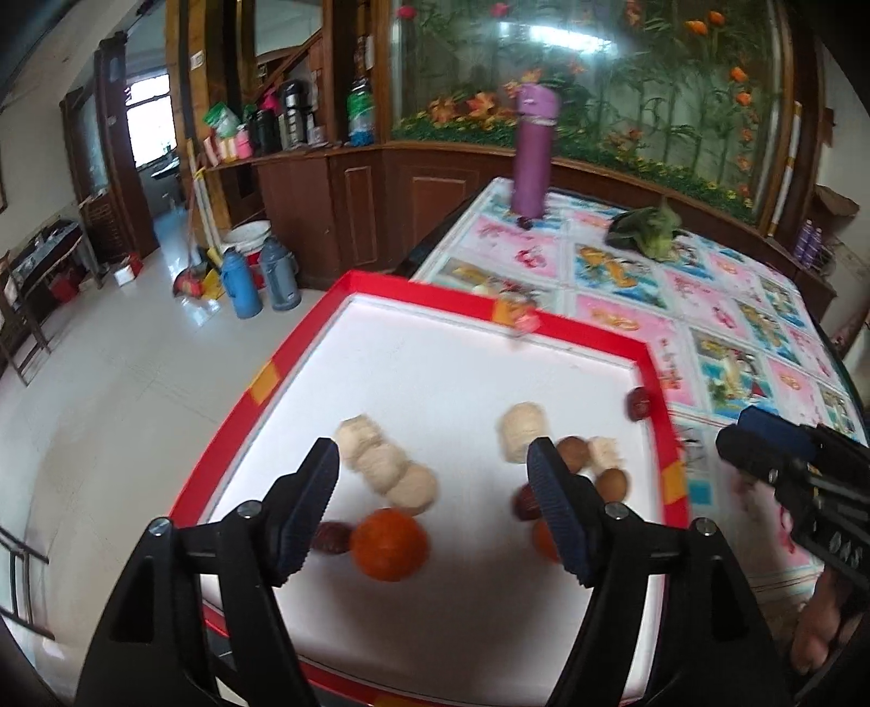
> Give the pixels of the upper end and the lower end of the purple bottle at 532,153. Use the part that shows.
536,83 and 526,224
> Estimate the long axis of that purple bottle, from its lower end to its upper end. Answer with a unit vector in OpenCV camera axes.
[-0.02, -0.72, -0.69]
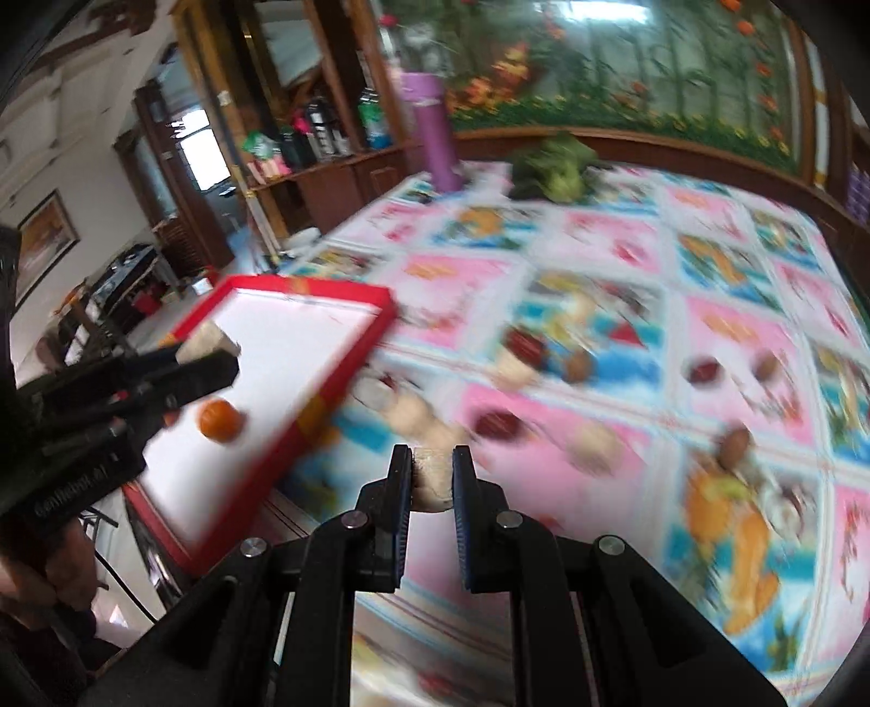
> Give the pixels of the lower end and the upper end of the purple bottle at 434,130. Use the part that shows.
449,193 and 417,70
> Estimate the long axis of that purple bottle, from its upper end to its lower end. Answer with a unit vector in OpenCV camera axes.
[0.22, 0.70, 0.68]
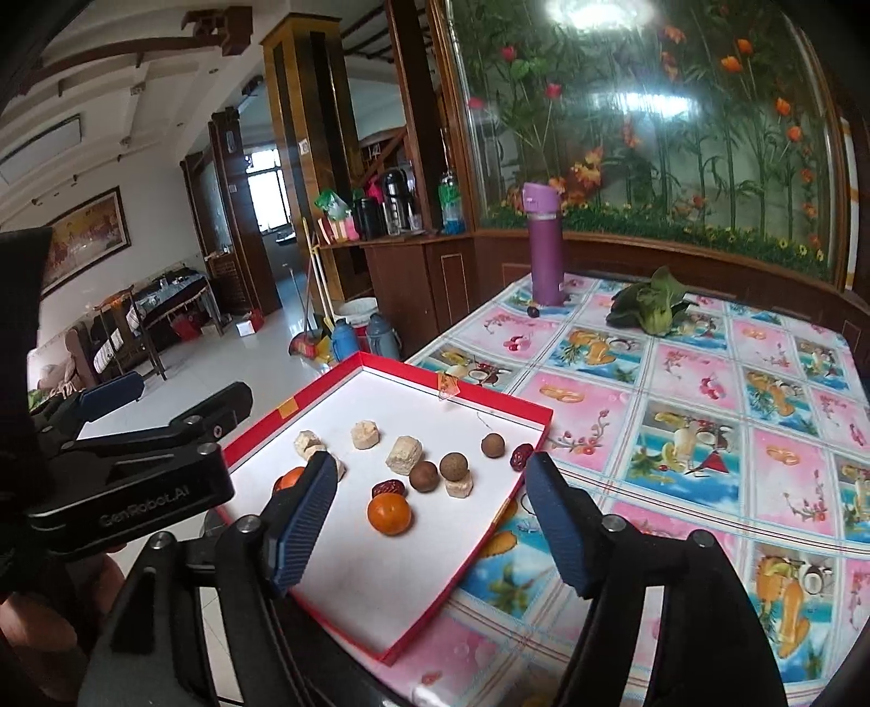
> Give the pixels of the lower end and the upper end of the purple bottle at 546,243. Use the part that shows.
547,305 and 541,182
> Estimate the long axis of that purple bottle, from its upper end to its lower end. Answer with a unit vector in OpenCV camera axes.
[0.14, 0.86, 0.48]
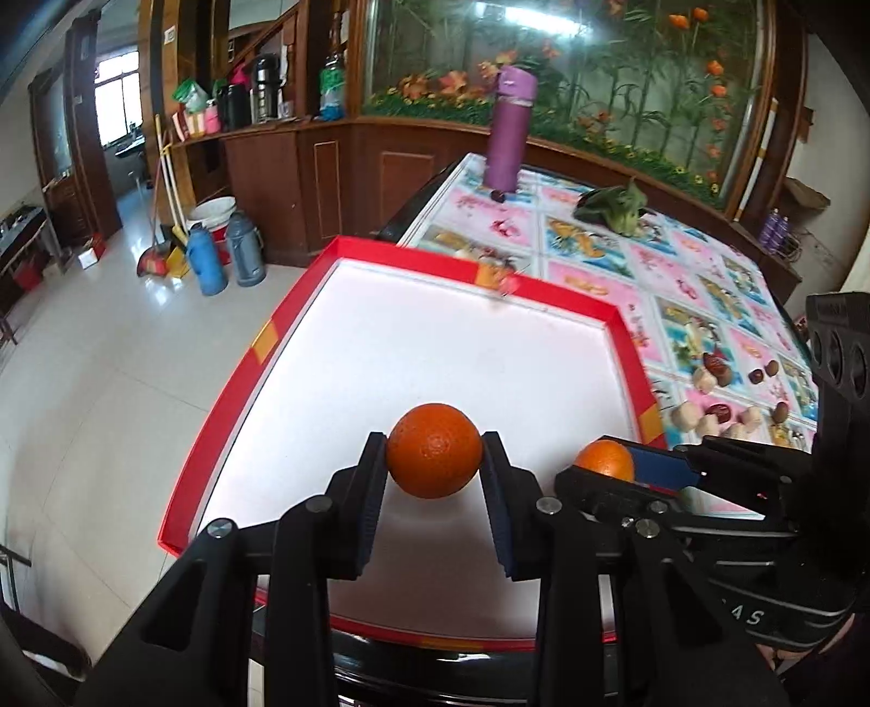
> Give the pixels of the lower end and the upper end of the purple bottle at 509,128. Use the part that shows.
498,191 and 519,67
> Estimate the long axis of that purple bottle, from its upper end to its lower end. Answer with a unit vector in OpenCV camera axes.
[-0.08, 0.66, 0.75]
